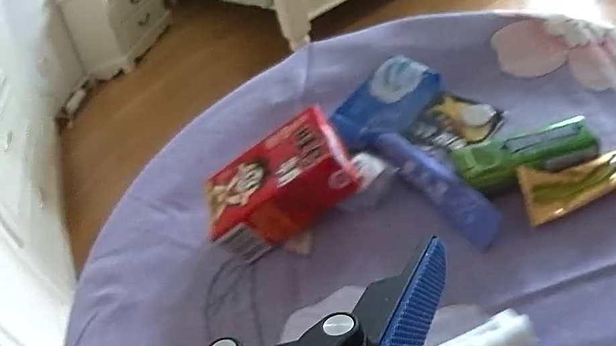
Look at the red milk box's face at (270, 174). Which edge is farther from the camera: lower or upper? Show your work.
Normal (right, down, forward): (-0.51, -0.58, -0.64)
Result: Upper
